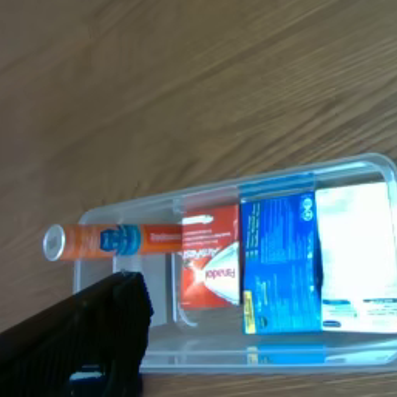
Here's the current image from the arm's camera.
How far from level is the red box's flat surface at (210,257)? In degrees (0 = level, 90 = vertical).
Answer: 1 degree
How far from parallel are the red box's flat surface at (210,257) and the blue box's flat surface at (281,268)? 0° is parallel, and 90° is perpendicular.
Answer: 3 degrees
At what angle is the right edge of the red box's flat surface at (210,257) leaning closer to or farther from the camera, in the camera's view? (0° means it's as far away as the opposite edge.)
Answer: 45 degrees closer to the camera
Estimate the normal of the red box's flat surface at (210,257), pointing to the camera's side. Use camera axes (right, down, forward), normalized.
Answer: [-0.72, -0.06, -0.69]
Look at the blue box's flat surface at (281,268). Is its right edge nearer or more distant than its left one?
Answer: nearer
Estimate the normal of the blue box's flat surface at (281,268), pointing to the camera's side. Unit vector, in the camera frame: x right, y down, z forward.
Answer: [-0.76, -0.05, -0.65]
